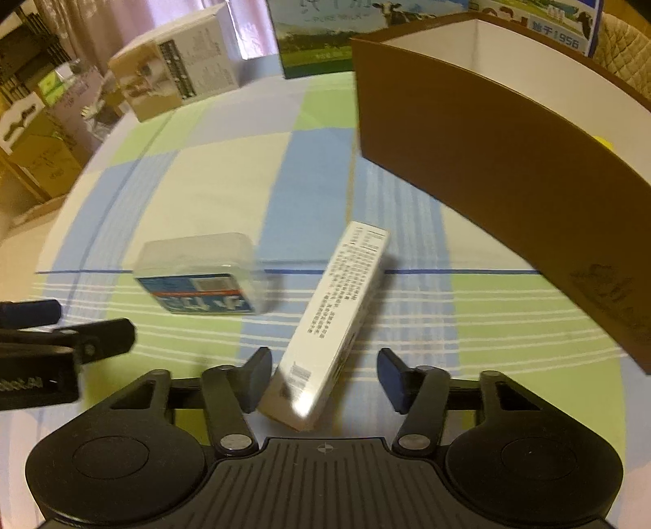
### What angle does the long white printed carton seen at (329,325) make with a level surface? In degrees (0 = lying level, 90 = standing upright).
13 degrees

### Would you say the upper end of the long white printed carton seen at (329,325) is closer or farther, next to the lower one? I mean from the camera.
farther

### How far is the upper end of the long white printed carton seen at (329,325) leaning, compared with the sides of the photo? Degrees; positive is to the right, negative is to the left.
25

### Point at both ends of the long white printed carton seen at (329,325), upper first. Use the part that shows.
(374,225) and (283,424)

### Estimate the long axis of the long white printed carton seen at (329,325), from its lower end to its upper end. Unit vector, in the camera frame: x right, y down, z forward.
[0.37, -0.69, 0.61]

